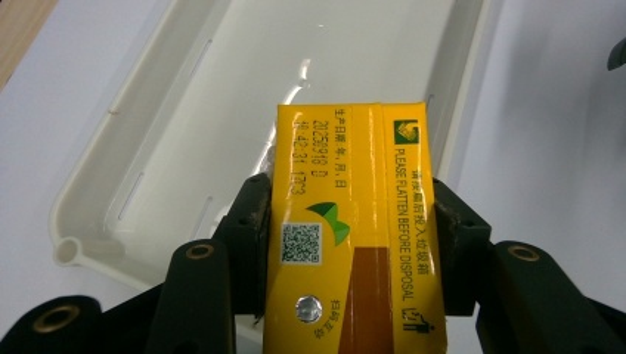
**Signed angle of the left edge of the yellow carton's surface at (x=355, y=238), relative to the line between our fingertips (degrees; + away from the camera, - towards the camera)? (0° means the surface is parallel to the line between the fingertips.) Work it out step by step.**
Normal (right, down, forward): [-0.02, -0.33, -0.94]
Line between the fingertips: [1.00, 0.00, 0.00]
Result: 1

